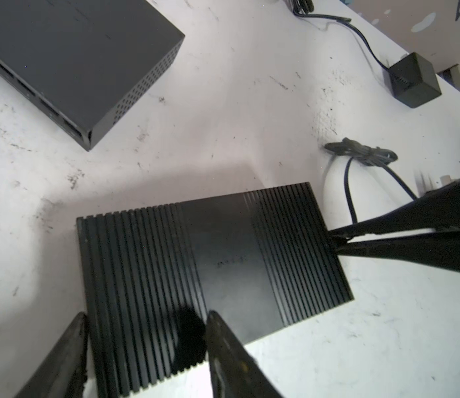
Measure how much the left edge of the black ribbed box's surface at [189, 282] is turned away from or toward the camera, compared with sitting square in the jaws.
15 degrees toward the camera

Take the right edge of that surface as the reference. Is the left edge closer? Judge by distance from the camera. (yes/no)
yes

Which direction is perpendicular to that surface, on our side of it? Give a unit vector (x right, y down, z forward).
x=0.57, y=-0.32, z=-0.76

